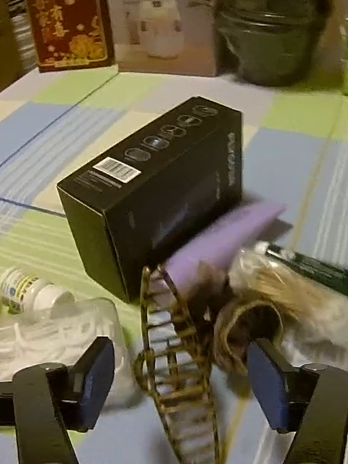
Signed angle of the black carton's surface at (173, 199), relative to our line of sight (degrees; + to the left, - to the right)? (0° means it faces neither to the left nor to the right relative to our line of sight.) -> -52
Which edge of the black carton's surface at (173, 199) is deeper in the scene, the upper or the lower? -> Lower
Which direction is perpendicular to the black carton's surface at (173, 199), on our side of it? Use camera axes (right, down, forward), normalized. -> [0.75, 0.36, -0.56]
